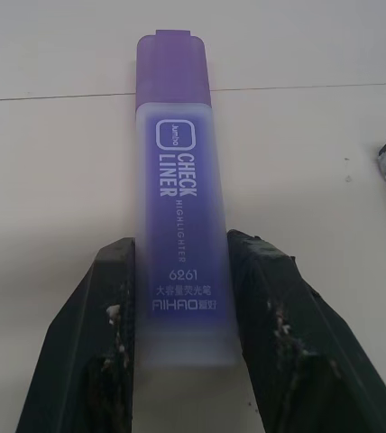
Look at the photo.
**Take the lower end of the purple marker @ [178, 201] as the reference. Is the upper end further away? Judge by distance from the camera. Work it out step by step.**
Ends: upper [165, 30]; lower [191, 366]
Axis, lower to upper (right, down, forward): x=-0.09, y=-0.89, z=0.44
Result: yes

